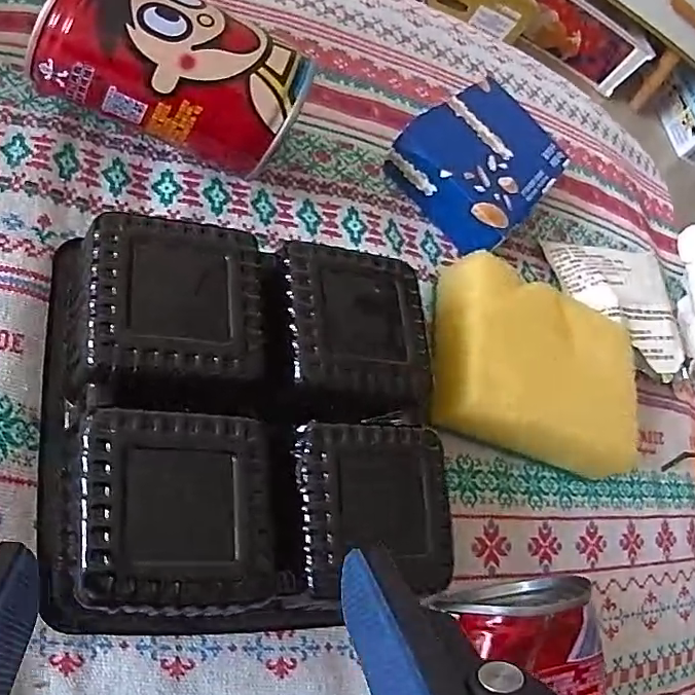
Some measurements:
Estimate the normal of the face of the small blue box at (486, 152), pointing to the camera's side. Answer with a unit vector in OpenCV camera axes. [0.45, -0.37, -0.81]
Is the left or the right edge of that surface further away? right
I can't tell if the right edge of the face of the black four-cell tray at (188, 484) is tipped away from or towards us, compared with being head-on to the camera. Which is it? away
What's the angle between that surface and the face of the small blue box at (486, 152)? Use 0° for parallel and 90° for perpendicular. 2°
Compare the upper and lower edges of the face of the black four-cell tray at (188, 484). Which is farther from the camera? upper
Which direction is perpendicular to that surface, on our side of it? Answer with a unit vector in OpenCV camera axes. [0.48, -0.36, -0.80]
